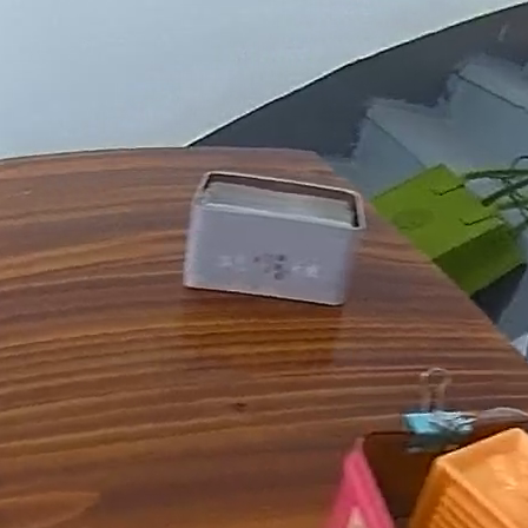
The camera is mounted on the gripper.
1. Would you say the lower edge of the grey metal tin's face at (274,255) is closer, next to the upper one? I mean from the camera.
No
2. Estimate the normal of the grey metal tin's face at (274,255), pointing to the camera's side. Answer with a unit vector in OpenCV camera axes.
(-0.05, 0.40, -0.91)
